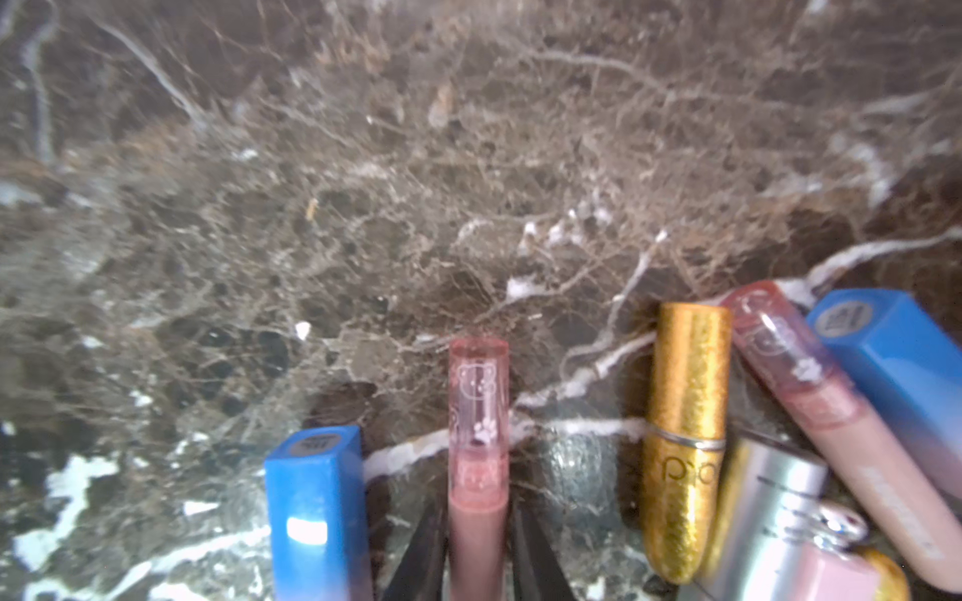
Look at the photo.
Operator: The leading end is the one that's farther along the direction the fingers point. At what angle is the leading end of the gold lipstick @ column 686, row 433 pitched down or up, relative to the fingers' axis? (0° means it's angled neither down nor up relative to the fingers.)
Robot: 66 deg up
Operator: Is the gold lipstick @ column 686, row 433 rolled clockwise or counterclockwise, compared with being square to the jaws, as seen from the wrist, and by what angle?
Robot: 4 deg clockwise
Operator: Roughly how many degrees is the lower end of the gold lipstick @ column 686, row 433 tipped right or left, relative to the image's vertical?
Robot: 6 deg left
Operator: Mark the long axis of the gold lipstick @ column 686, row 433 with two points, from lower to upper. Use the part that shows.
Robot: column 671, row 582 and column 698, row 304
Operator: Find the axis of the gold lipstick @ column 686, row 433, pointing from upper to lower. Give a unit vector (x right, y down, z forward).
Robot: [-0.08, 1.00, 0.03]
